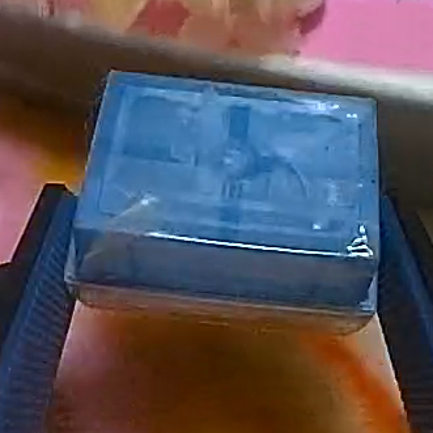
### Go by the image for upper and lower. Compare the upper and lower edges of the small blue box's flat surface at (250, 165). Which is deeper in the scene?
Upper

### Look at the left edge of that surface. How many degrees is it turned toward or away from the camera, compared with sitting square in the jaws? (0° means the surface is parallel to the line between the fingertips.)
2° toward

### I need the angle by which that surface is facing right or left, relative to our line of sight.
4° right

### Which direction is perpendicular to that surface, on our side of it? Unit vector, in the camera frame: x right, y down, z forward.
(0.03, -0.51, -0.86)

